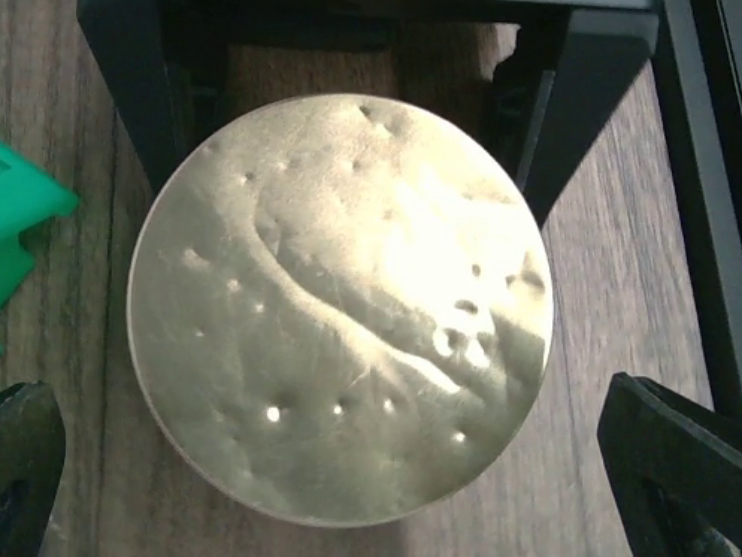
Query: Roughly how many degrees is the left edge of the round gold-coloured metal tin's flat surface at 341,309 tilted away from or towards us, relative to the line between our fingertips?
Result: away by 1 degree
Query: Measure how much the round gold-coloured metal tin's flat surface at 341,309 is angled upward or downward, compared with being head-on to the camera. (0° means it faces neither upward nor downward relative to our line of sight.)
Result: up by 2 degrees
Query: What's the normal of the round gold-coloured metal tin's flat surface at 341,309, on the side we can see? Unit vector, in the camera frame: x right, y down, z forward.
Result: [0.04, -0.09, -0.99]
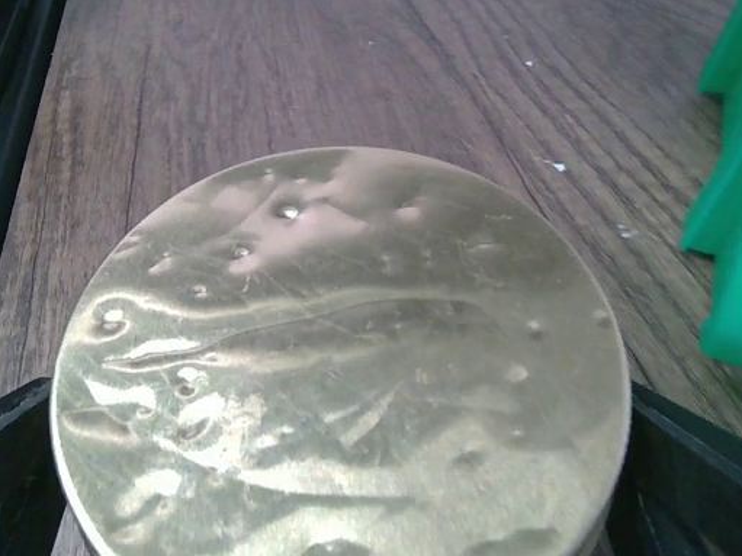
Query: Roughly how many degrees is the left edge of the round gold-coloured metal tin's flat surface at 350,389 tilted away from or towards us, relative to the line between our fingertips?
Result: away by 3 degrees
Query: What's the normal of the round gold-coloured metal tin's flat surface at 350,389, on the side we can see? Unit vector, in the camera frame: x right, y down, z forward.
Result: [0.02, -0.58, -0.82]
